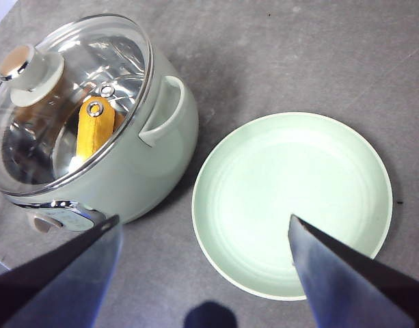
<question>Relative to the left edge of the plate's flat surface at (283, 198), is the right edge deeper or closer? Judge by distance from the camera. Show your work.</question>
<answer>Normal (right, down, forward): x=-0.38, y=-0.41, z=-0.83
Result: Closer</answer>
